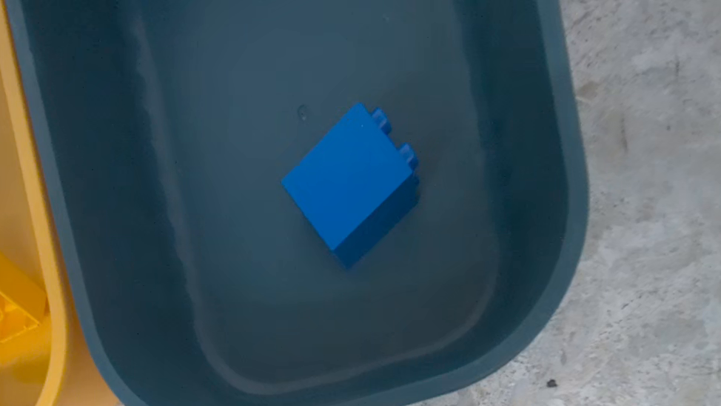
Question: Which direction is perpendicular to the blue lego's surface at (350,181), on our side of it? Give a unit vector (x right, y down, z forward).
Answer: [-0.15, -0.31, -0.94]

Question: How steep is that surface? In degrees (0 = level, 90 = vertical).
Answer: 0°

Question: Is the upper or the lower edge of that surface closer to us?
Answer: the lower edge

